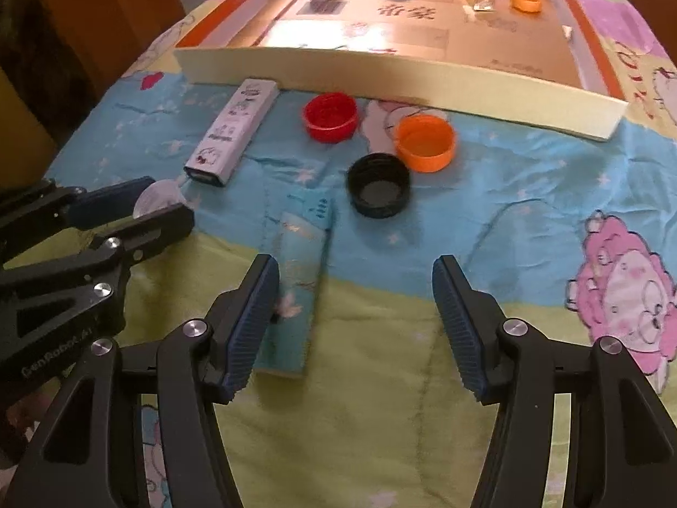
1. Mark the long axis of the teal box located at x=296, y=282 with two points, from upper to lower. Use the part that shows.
x=311, y=187 and x=284, y=376
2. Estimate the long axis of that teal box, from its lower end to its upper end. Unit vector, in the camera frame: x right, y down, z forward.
[0.09, -0.90, 0.42]
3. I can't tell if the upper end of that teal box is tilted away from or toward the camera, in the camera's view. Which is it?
Away from the camera
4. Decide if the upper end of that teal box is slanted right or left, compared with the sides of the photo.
Right
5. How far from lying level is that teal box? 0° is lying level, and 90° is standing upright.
3 degrees
